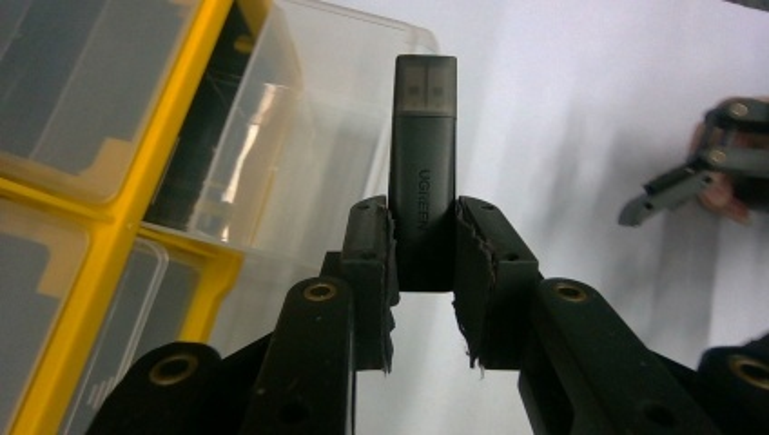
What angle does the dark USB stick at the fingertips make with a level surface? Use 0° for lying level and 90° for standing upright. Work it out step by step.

Ends: upper <426, 56>; lower <423, 291>
Axis, lower to upper (right, down, forward): (0.01, -1.00, -0.06)
Up: (0.03, -0.23, -0.97)
Result: 17 deg

